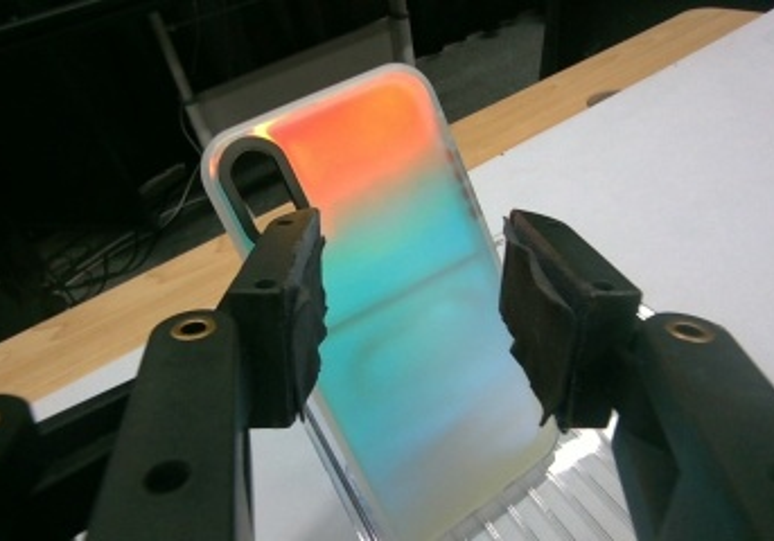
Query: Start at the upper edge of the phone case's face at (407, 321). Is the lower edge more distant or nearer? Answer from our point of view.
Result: More distant.
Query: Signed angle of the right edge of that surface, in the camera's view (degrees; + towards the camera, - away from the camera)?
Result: -23
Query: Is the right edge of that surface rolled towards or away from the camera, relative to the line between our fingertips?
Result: Away.
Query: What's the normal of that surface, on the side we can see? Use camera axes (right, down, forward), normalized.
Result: (0.35, 0.12, -0.93)
